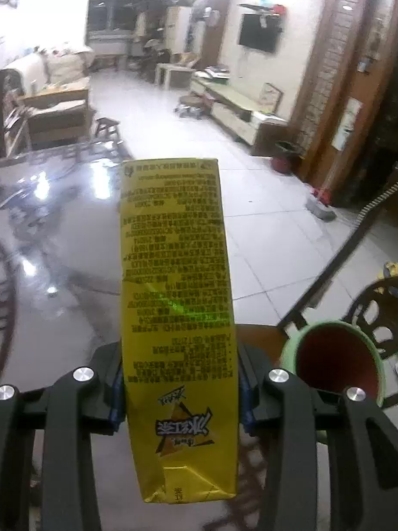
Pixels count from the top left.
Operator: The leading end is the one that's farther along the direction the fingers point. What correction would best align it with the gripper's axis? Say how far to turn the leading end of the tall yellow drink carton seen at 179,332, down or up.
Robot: Turn it down by 62 degrees
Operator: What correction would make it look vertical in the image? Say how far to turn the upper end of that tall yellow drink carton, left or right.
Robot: Turn it right by 3 degrees
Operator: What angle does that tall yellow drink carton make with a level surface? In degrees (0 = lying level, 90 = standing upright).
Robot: 28 degrees
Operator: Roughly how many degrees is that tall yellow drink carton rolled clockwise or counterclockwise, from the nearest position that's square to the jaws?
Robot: Counterclockwise by 4 degrees
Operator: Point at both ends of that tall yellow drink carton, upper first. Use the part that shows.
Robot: 170,157 and 189,503
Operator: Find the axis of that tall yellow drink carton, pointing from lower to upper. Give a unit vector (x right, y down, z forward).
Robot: [-0.07, -0.98, 0.20]
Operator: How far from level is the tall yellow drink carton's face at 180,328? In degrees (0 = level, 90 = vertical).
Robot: 30 degrees
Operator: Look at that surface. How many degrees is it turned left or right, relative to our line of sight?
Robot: Right by 1 degree
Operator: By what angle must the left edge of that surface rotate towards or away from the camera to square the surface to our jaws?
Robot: Turn it away from the camera by 1 degree
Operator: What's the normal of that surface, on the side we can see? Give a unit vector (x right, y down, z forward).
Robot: [0.09, -0.20, -0.98]
